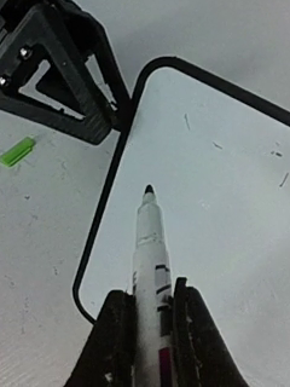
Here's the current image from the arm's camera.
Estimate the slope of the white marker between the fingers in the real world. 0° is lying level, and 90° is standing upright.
26°
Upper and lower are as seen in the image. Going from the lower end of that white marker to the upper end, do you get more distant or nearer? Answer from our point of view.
More distant
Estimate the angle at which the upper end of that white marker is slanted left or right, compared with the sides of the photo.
1° left
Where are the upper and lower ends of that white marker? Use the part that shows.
column 150, row 186 and column 154, row 386
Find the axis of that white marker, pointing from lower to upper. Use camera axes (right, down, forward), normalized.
(0.00, -0.54, 0.84)
